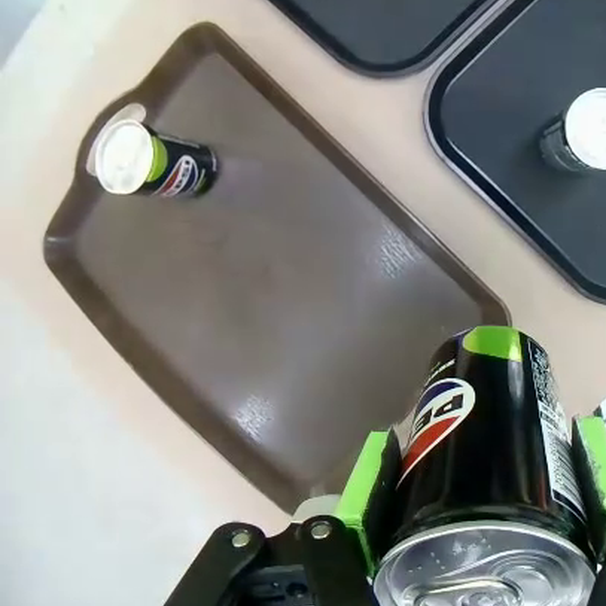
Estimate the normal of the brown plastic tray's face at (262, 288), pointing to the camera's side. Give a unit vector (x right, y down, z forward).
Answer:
(-0.27, 0.21, -0.94)
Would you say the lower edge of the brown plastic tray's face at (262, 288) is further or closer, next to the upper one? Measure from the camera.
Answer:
further
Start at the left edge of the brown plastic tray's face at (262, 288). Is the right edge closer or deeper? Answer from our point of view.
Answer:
closer
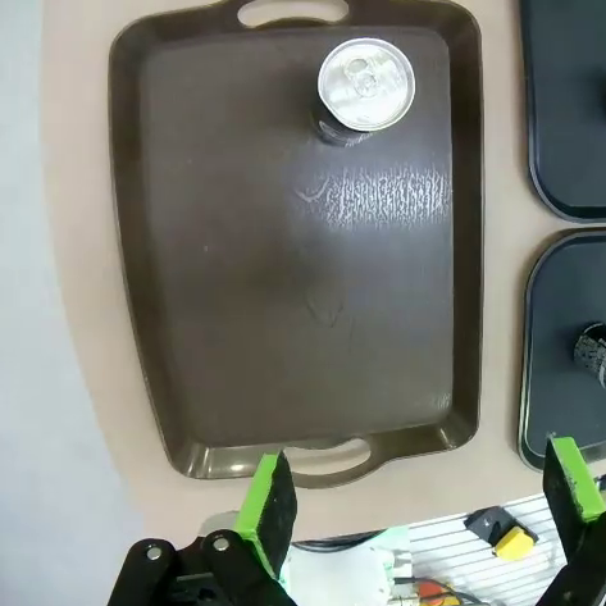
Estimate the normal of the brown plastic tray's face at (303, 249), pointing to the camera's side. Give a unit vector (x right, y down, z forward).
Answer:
(0.00, 0.28, -0.96)
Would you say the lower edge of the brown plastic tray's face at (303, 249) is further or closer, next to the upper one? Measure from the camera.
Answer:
further
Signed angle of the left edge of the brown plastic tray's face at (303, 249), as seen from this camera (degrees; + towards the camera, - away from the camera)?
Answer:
0
